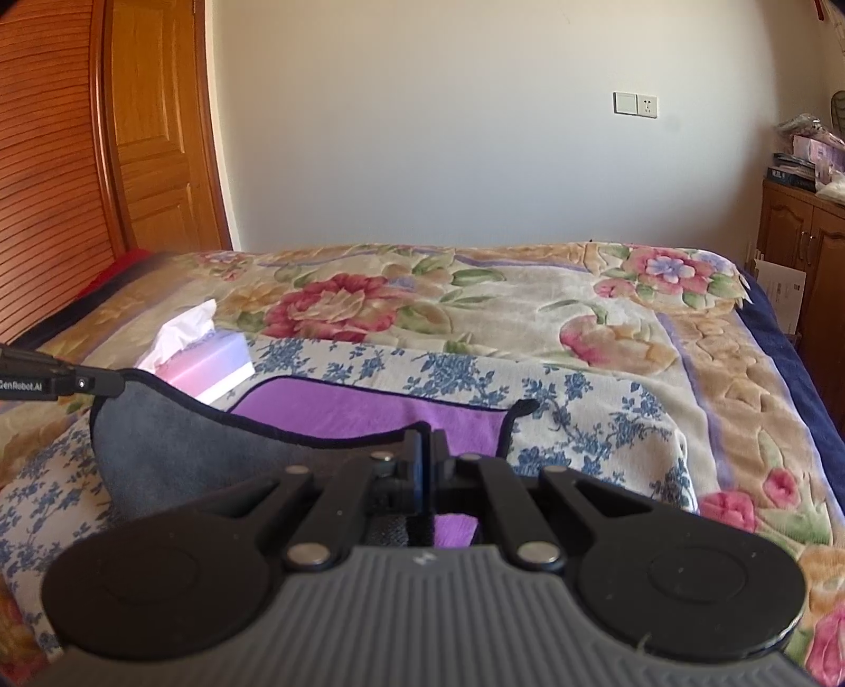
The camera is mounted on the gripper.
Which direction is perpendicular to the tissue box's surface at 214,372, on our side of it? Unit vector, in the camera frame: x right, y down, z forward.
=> (0.88, 0.12, -0.46)
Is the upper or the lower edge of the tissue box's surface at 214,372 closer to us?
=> Upper.
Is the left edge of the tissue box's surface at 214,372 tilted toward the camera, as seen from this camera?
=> Yes.
